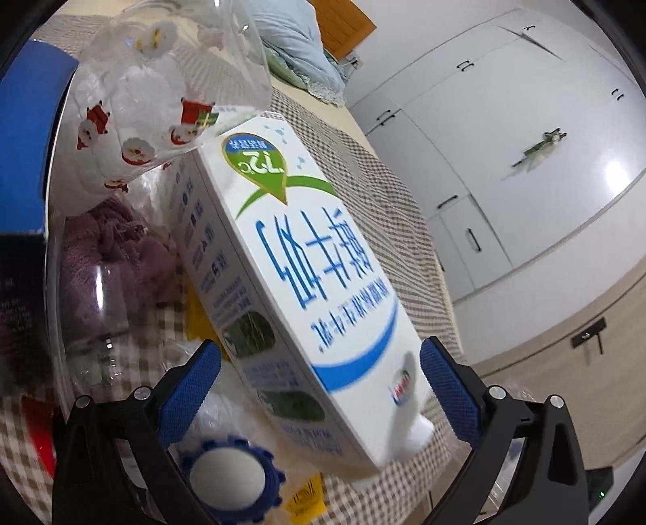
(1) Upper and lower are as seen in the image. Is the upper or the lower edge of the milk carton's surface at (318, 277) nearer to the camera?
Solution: Lower.
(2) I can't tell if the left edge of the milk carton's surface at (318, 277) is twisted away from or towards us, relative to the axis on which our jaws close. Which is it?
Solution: Towards.
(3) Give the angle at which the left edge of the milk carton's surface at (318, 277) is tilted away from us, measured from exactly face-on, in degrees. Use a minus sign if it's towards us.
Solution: -40
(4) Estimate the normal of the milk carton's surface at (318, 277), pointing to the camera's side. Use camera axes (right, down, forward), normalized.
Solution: [0.60, -0.43, -0.67]
